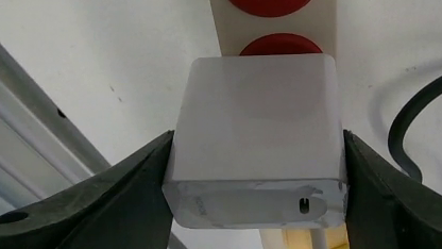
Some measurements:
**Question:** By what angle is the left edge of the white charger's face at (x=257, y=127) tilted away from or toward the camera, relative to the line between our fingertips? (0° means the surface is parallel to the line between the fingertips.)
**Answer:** 3 degrees away.

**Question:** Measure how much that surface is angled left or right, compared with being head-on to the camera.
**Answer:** 7 degrees left.

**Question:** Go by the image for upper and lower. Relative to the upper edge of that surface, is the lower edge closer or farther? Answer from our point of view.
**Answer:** Closer.

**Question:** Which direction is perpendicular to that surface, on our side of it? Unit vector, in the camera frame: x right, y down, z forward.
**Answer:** [-0.16, -0.63, -0.76]

